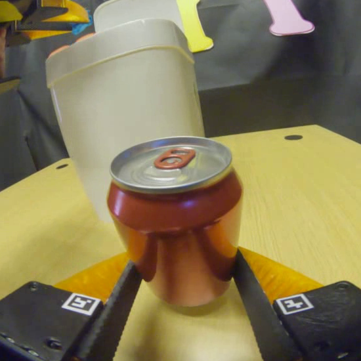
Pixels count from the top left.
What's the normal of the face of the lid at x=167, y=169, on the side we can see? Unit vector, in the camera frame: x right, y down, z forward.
[-0.11, -0.80, -0.59]
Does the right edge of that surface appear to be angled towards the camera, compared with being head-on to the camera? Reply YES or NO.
YES
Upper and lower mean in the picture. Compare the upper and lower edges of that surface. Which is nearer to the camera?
Lower.
